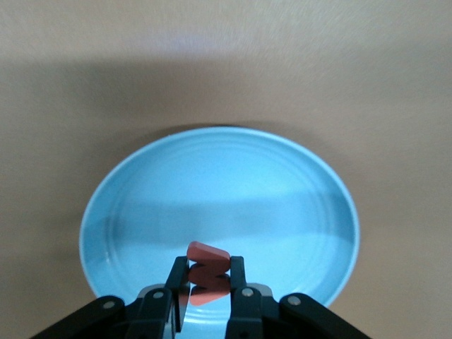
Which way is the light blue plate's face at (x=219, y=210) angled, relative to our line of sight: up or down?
down
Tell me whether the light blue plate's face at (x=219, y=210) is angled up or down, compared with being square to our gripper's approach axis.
down
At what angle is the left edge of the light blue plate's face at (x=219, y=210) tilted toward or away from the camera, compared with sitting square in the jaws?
toward the camera by 3 deg
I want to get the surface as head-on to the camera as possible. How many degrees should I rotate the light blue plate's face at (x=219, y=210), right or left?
turn it left by 3 deg
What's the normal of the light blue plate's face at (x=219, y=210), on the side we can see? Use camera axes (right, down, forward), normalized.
[0.06, 0.39, -0.92]
